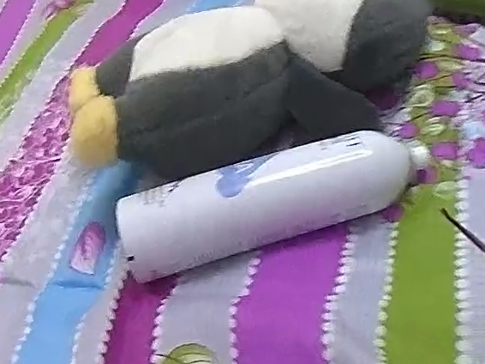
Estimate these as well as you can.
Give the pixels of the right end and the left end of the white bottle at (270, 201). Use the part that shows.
(424, 156) and (120, 249)
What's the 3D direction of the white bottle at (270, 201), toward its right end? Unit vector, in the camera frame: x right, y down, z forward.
x=0.96, y=-0.26, z=0.09
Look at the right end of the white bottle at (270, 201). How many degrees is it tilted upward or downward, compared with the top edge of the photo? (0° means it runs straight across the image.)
Up by 17°
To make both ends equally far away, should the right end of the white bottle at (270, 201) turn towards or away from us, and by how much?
Turn it towards us by 8°
